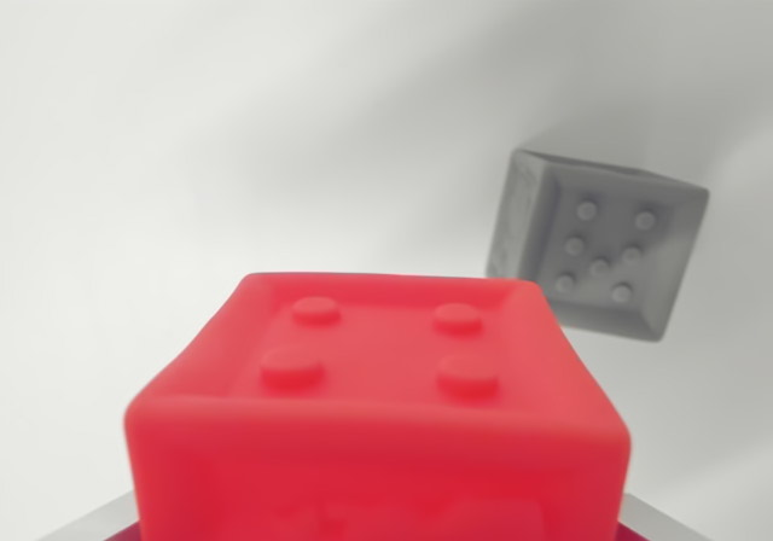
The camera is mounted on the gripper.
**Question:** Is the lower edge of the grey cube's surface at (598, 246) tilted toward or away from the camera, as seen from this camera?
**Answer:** Away from the camera

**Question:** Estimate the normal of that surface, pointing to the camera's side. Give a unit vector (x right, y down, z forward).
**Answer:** (-0.02, 0.27, -0.96)

